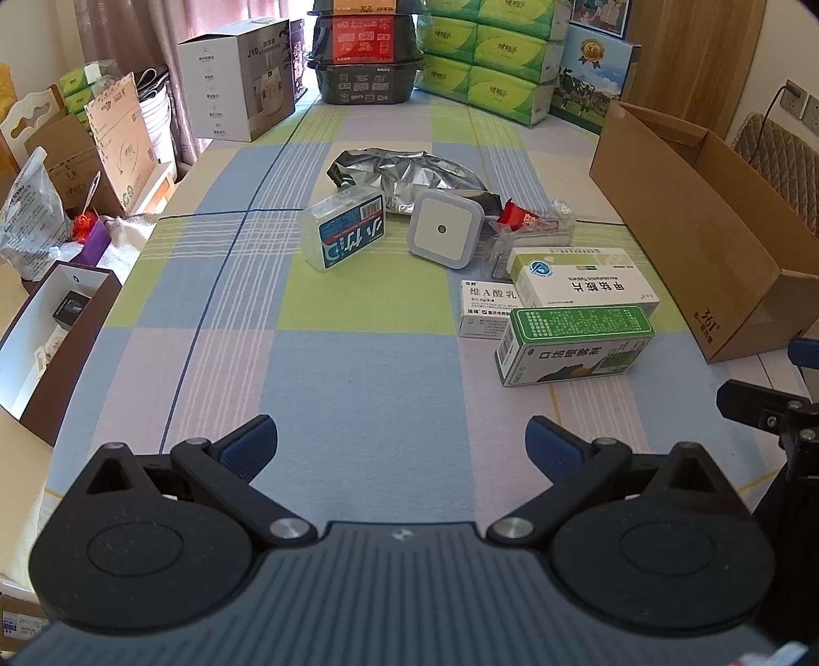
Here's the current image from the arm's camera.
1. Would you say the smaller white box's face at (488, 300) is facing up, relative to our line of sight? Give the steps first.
Normal (right, down, forward): x=0.03, y=-0.61, z=-0.79
Result: yes
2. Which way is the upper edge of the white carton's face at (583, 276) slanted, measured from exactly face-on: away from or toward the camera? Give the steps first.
Normal (right, down, forward): x=0.06, y=-0.62, z=-0.78
Result: away from the camera
